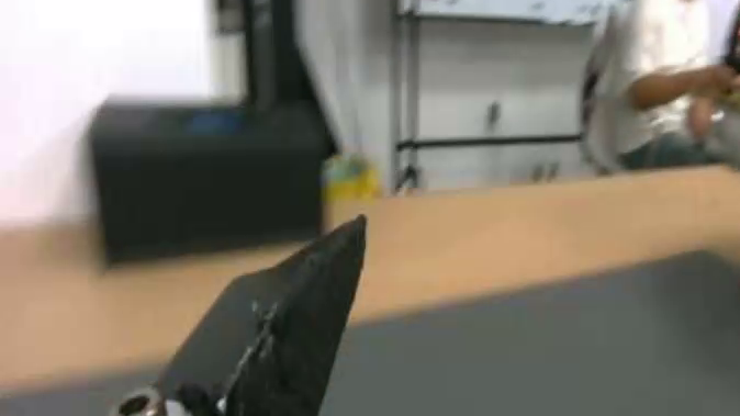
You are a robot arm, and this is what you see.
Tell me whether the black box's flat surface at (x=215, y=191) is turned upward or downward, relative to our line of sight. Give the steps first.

Normal (right, down, forward): [0.27, 0.33, -0.91]
Result: Downward.

